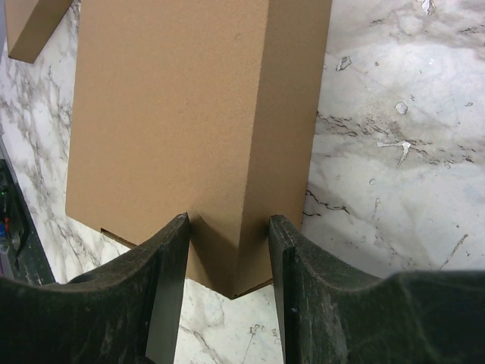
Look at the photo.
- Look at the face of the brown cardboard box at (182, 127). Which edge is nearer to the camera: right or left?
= Right
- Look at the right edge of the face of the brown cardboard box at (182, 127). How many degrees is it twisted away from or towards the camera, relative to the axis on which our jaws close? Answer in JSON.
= {"direction": "towards", "degrees": 38}
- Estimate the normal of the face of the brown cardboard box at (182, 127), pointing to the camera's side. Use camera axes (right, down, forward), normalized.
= x=-0.61, y=0.00, z=-0.79
